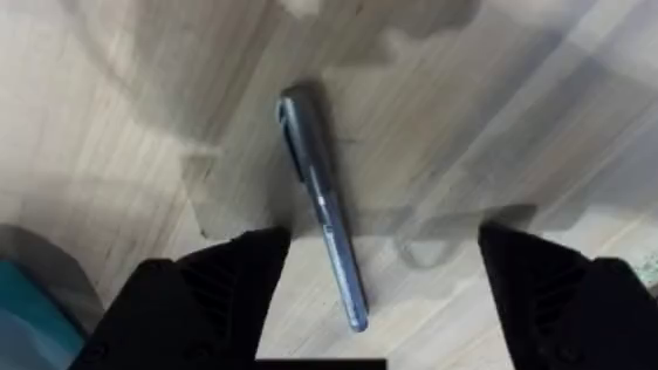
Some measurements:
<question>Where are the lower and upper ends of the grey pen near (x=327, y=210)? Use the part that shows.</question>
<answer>(x=363, y=330) and (x=290, y=87)</answer>
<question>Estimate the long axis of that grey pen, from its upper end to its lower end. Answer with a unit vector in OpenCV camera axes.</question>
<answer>(0.23, 0.82, 0.52)</answer>
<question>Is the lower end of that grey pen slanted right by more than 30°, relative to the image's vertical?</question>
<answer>no</answer>
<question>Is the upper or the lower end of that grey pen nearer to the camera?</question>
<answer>the upper end</answer>
